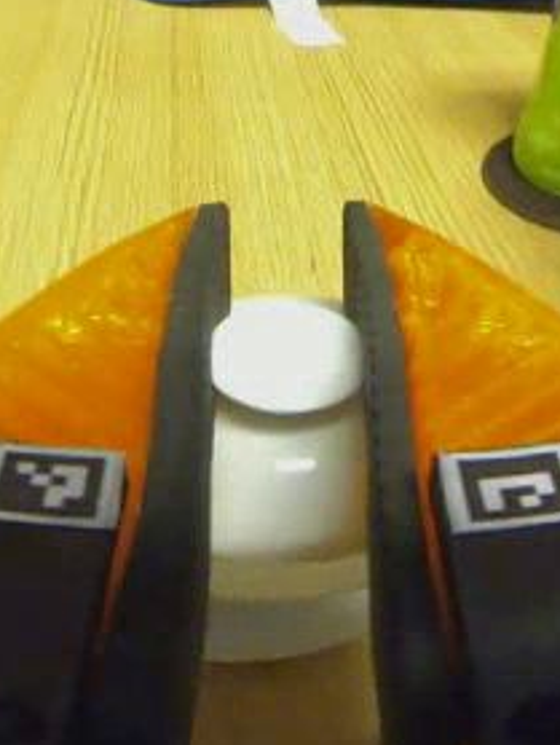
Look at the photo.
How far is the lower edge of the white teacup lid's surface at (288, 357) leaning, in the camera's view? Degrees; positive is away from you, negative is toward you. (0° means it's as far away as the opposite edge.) -37
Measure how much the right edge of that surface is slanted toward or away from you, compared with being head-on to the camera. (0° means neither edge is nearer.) away by 3°
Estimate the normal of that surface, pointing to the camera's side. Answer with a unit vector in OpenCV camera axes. x=0.03, y=-0.58, z=-0.81
